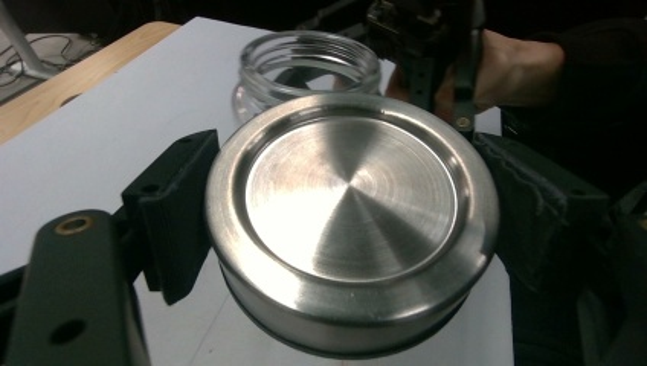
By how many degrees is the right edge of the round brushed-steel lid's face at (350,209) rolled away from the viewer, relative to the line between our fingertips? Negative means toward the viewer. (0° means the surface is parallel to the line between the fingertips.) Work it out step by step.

Normal (right, down, forward): (0.00, -0.60, -0.80)
Line between the fingertips: (1.00, 0.00, 0.00)
Result: 0

